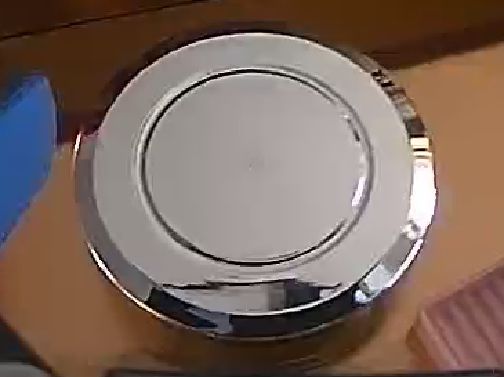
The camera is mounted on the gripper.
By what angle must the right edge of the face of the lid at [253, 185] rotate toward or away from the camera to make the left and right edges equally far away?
turn it away from the camera by 1°
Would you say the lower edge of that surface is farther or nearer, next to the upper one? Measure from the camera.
nearer
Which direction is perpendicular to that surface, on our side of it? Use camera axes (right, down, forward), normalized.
x=-0.01, y=-0.41, z=-0.91
